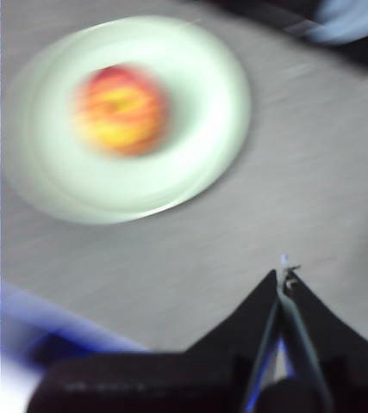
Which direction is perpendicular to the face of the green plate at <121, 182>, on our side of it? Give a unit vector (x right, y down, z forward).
(-0.15, -0.26, -0.95)
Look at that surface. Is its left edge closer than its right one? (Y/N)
N
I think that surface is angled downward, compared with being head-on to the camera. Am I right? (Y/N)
N
